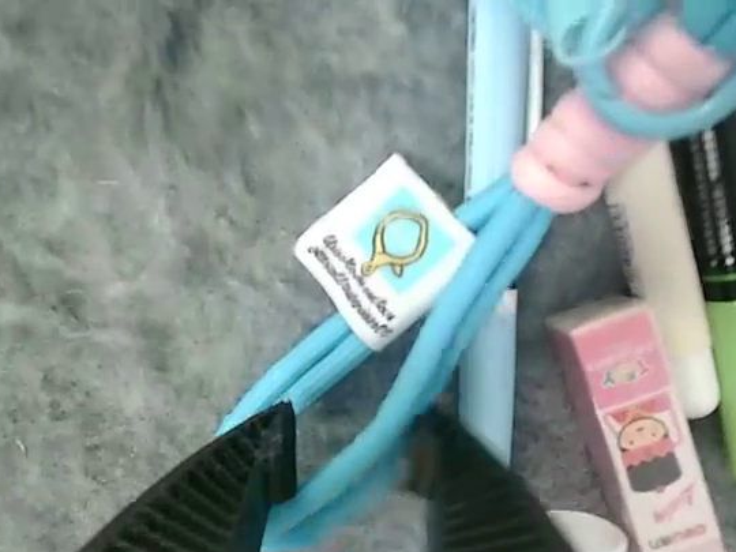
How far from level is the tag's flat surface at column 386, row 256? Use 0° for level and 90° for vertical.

7°

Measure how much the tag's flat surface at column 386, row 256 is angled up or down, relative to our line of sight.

1° down

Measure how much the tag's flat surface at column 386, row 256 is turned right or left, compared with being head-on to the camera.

3° left

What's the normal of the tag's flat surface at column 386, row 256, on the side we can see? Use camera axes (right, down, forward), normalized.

[-0.09, 0.05, -0.99]

